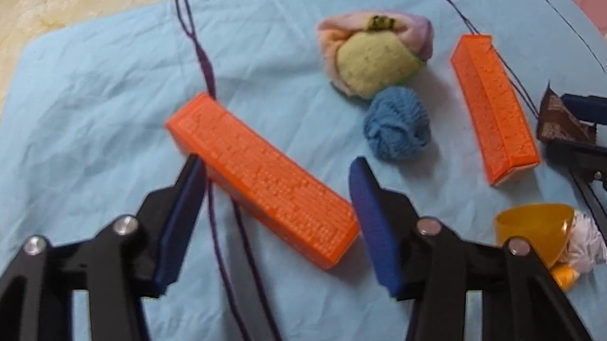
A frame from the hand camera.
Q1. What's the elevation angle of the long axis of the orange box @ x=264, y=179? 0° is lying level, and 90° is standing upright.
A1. 1 degree.

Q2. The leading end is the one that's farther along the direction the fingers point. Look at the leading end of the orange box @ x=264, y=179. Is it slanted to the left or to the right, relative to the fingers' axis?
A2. To the left.

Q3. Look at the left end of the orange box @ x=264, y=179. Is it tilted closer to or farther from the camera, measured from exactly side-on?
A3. Farther from the camera.

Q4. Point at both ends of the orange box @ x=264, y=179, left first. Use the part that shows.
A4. x=184, y=102 and x=347, y=250

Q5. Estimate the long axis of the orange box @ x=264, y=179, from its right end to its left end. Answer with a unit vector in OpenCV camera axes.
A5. [-0.75, -0.64, 0.18]

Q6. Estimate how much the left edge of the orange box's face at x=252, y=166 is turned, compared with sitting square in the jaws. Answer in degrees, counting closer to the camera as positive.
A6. -1

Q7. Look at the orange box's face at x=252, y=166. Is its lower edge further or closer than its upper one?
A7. Closer.

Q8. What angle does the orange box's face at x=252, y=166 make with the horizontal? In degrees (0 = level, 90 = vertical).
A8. 3 degrees.

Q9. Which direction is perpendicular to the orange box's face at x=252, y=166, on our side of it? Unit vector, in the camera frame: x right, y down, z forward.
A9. [0.07, -0.37, -0.93]

